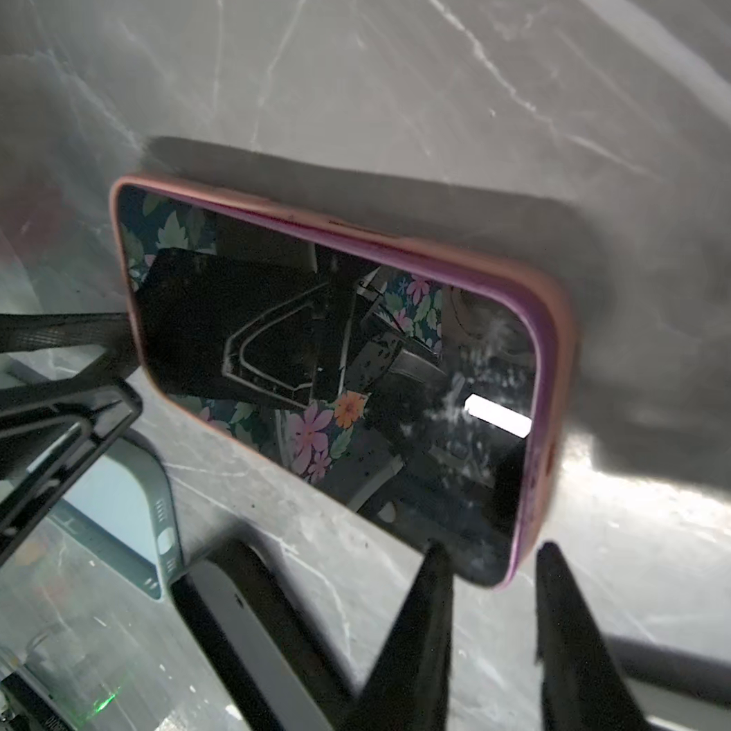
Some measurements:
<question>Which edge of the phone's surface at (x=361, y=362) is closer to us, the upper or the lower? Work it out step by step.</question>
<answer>Normal (right, down, forward): x=-0.64, y=0.31, z=-0.70
Result: Upper.</answer>
